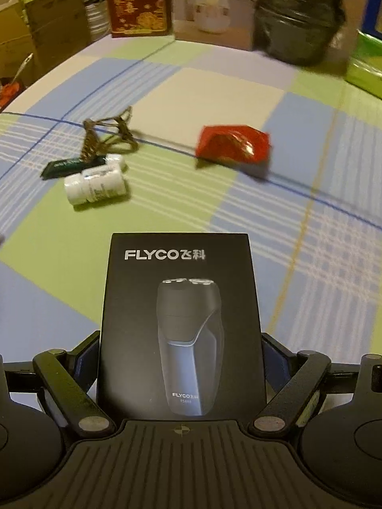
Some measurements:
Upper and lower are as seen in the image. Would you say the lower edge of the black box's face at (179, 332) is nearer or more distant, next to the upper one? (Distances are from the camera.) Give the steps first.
Normal (right, down, forward): (0.03, -0.53, -0.85)
Result: Nearer.
